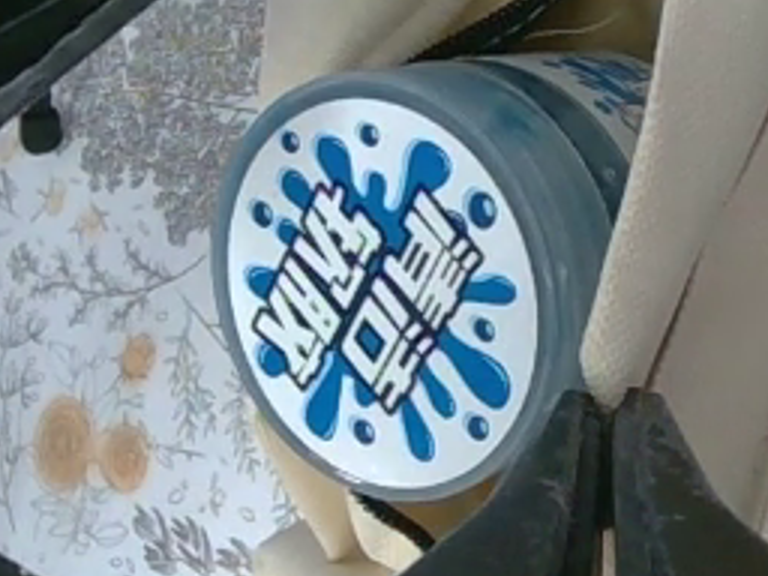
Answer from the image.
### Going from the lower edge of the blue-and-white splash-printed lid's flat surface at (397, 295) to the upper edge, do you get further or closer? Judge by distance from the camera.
Closer

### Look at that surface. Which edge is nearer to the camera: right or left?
The right edge

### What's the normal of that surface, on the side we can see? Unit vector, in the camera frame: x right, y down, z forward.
(-0.63, 0.18, -0.76)

